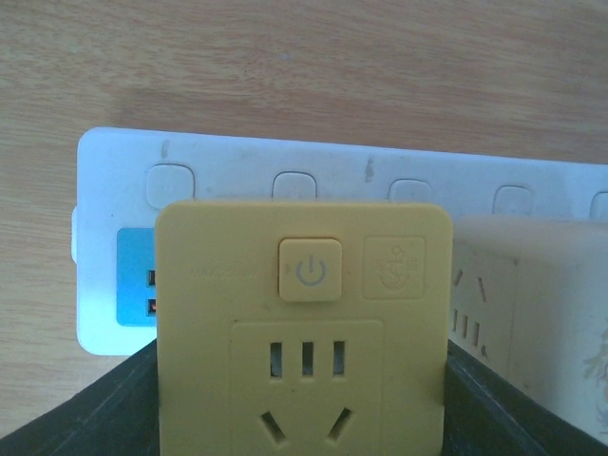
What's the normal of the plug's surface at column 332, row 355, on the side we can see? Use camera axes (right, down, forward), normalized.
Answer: [0.08, 0.06, -1.00]
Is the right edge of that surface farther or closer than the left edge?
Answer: farther
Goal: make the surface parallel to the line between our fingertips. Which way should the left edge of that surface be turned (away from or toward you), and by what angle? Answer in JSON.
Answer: {"turn": "away", "degrees": 5}
